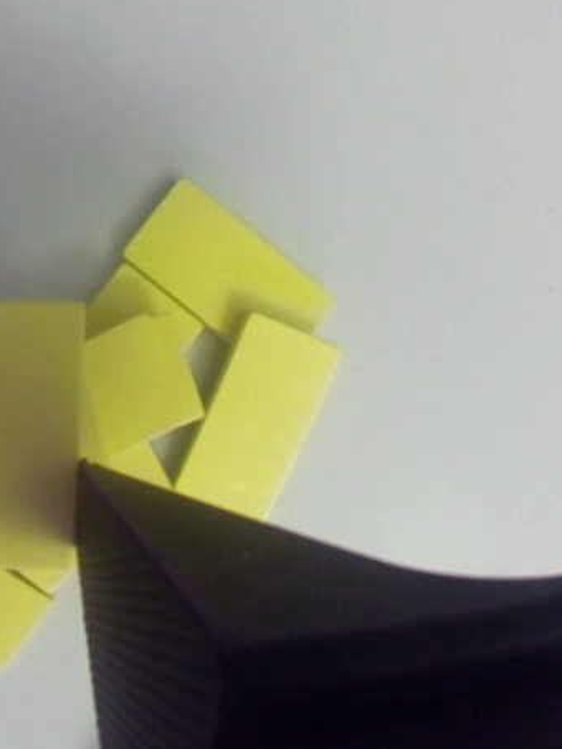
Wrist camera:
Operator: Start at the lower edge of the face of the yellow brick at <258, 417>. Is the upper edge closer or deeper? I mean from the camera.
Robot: Closer
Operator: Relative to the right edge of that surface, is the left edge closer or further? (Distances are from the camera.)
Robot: Closer
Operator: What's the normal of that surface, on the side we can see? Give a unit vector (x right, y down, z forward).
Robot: (0.32, 0.16, -0.93)
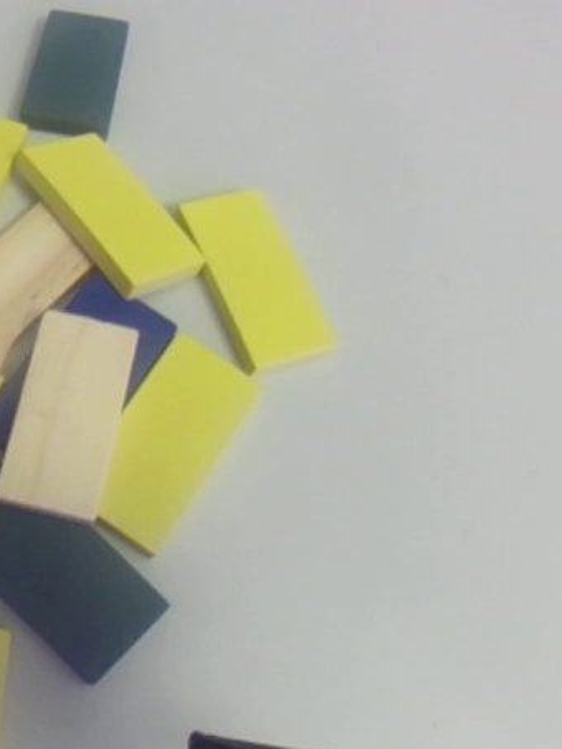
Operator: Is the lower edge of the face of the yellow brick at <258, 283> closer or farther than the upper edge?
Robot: Closer
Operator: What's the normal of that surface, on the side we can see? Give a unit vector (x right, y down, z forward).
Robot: (0.30, -0.35, -0.89)
